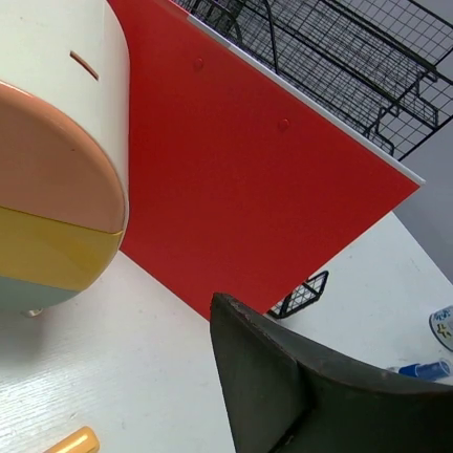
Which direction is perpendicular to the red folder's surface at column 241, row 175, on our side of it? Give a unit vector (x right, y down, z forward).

x=-0.20, y=0.47, z=-0.86

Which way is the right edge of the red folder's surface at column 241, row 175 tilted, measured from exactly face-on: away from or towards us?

towards

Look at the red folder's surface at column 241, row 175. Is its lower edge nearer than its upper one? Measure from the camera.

no

